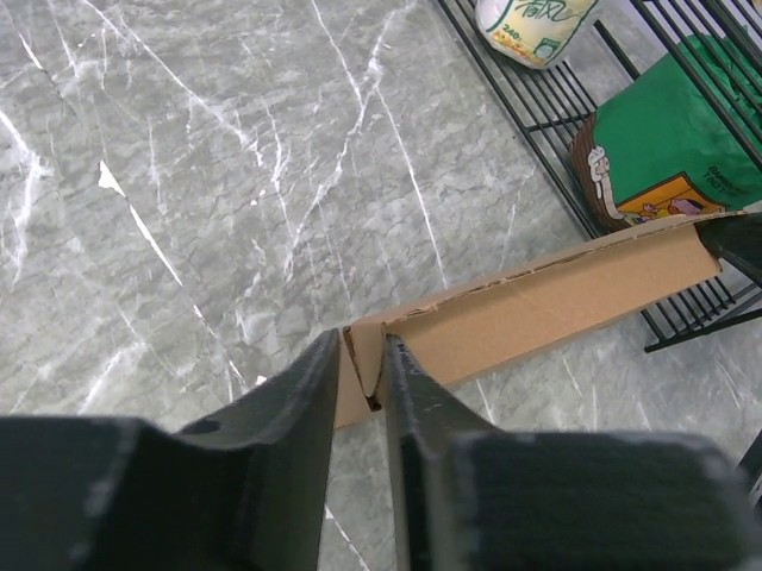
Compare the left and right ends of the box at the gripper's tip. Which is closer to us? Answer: Left
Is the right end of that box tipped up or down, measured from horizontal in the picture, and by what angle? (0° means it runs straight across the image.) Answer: 18 degrees up
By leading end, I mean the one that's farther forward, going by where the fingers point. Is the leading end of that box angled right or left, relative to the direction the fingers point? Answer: Right
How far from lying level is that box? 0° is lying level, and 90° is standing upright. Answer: 3 degrees
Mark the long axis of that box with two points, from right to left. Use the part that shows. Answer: (x=748, y=233) and (x=320, y=375)
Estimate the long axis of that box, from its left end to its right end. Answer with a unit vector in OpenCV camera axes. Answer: x=0.90, y=-0.25, z=0.35
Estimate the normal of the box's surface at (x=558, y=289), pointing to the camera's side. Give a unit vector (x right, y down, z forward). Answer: x=0.32, y=-0.16, z=-0.94
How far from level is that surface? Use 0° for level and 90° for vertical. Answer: 13 degrees
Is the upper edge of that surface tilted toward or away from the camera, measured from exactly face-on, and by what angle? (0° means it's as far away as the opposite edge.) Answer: 11 degrees away
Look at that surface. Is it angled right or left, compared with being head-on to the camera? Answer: Right
